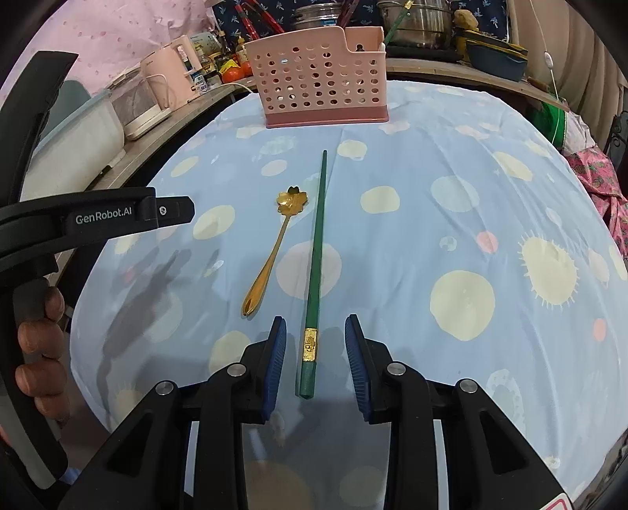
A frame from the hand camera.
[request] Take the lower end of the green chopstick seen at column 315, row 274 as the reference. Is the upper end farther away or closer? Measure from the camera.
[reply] farther away
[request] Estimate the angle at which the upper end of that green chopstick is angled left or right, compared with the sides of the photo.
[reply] 4 deg right
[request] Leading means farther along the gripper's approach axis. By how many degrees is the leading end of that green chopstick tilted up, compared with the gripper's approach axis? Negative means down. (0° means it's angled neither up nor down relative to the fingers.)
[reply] 39
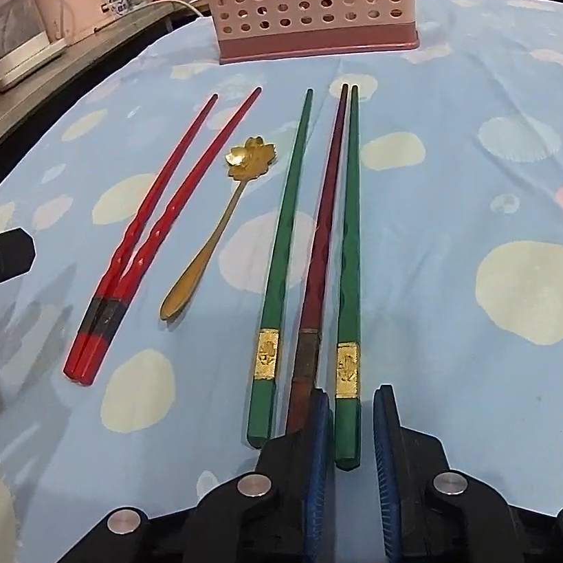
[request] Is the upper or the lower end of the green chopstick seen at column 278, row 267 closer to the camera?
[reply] lower
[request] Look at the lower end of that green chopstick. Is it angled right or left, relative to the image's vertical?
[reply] left
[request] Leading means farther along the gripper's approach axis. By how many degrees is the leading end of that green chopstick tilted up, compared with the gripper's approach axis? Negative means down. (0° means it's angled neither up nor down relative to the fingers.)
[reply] 35
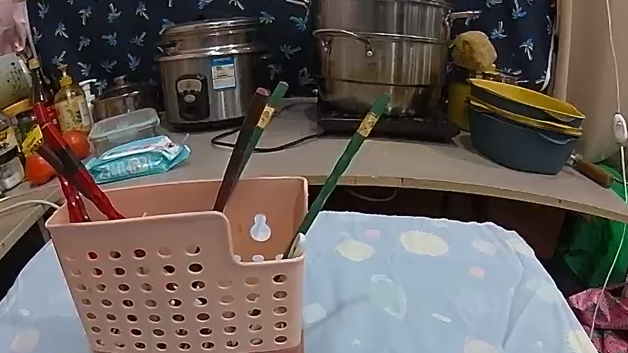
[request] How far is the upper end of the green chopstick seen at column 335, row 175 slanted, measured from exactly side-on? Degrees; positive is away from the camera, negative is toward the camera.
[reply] 2
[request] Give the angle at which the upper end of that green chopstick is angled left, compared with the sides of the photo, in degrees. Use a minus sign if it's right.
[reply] -32
